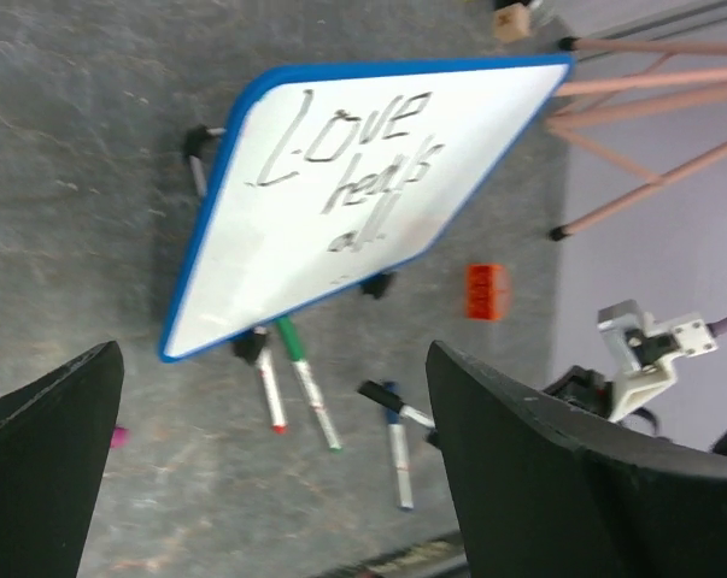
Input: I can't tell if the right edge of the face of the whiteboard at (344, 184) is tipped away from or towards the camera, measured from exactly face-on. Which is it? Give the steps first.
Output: Normal (right, down, forward): (0.63, 0.73, -0.27)
Result: Away.
